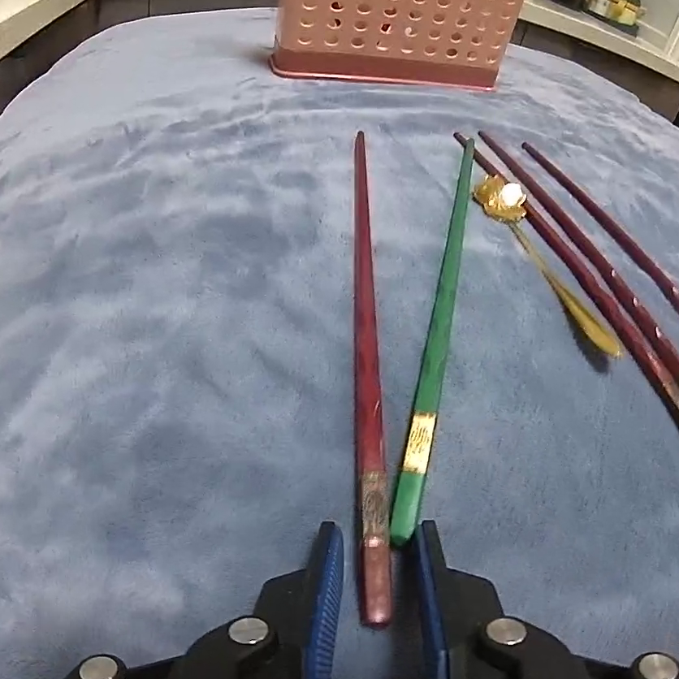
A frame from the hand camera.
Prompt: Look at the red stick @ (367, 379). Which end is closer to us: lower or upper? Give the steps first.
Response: Ends: upper (358, 132); lower (378, 626)
Axis, lower to upper (right, down, forward): (0.00, -0.75, 0.66)
Result: Lower.

